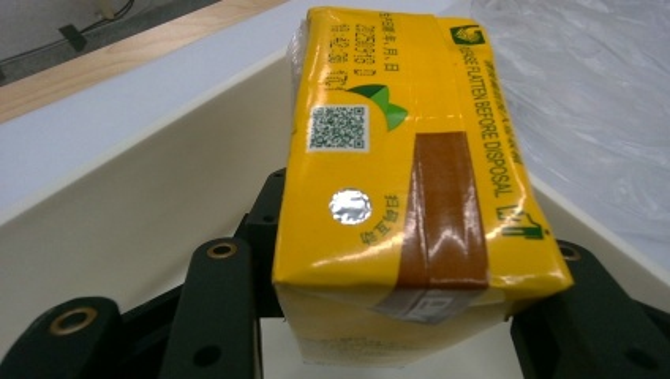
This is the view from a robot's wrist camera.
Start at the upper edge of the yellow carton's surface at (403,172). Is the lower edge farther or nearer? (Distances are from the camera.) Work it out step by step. Normal (right, down, forward): x=0.03, y=-0.45, z=-0.89
Result: nearer
